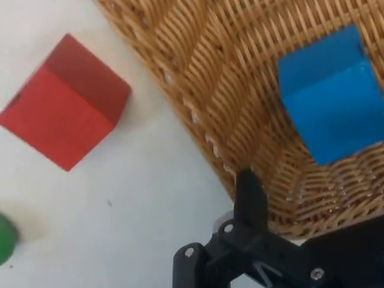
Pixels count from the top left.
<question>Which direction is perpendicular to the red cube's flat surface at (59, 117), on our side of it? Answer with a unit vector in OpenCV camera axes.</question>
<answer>x=-0.09, y=0.53, z=-0.84</answer>
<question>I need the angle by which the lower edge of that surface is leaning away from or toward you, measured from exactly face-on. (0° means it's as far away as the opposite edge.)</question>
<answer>away by 31°</answer>
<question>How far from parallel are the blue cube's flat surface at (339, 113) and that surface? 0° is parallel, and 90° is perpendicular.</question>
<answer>3°</answer>
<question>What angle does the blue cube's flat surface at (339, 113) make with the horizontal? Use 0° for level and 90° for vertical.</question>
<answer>1°</answer>
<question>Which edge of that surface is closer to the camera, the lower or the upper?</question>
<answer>upper</answer>
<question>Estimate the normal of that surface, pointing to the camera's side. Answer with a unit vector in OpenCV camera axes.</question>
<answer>x=-0.15, y=0.52, z=-0.84</answer>
